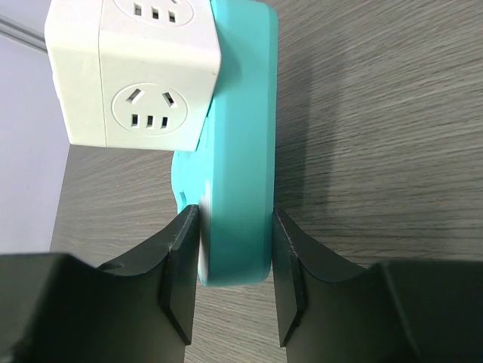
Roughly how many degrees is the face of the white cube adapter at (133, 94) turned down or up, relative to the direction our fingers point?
3 degrees down

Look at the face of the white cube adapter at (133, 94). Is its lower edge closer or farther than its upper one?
farther

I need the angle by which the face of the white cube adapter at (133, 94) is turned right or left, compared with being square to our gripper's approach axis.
13 degrees right

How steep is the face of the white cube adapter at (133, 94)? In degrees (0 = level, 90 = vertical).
85 degrees

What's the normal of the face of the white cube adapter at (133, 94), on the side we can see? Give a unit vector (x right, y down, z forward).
(0.22, 0.79, -0.58)

